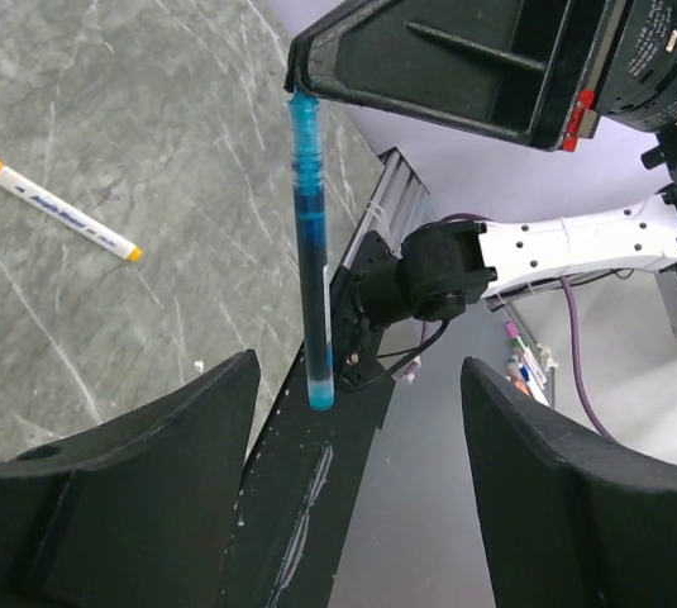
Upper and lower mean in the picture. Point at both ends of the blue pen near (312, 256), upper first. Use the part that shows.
(303, 93) and (321, 410)
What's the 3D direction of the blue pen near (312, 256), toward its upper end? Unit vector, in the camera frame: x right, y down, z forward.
[-0.03, -0.87, -0.49]
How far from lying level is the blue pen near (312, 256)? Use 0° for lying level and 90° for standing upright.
33°
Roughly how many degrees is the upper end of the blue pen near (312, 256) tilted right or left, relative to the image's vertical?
3° left
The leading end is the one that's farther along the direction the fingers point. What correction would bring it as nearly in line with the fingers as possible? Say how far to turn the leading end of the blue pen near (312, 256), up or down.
turn it 69° down
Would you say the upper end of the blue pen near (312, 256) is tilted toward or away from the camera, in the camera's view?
toward the camera
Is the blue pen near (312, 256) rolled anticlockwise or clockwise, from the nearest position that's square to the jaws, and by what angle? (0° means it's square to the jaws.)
0°
